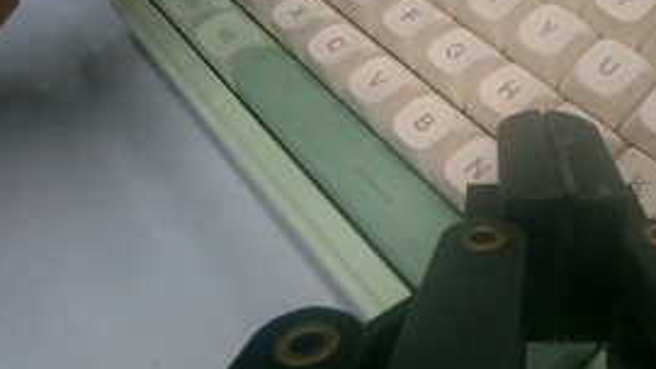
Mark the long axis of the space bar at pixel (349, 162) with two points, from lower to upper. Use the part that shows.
(442, 257) and (247, 57)
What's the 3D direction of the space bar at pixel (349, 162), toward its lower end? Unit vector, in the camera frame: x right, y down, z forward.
(0.52, 0.60, -0.61)
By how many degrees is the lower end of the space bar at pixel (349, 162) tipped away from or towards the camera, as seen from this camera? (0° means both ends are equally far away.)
41° towards
